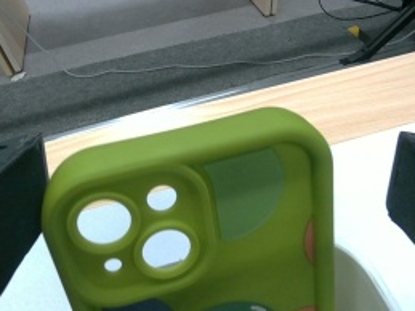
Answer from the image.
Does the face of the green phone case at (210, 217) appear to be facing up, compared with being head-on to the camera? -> nope
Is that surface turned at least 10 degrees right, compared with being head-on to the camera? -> yep
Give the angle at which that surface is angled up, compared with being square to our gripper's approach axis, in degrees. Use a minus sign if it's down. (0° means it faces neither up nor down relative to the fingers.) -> -2
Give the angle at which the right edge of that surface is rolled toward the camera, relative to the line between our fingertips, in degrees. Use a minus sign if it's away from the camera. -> -12
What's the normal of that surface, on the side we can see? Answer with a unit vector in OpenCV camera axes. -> (0.26, 0.42, -0.87)
